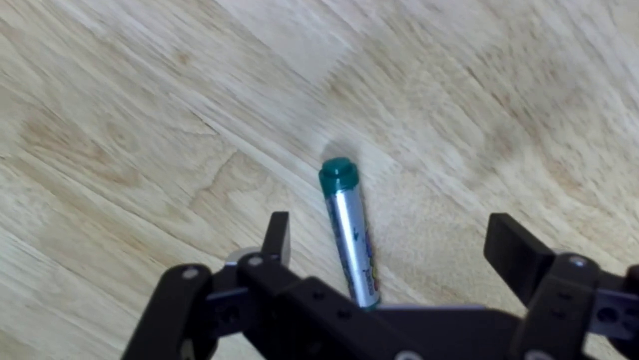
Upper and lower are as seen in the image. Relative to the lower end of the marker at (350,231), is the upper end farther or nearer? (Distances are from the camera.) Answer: nearer
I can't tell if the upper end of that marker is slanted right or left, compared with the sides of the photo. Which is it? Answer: left
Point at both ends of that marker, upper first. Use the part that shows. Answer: (333,158) and (369,310)
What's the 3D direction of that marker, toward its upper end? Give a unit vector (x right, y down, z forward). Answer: [-0.23, -0.89, -0.40]
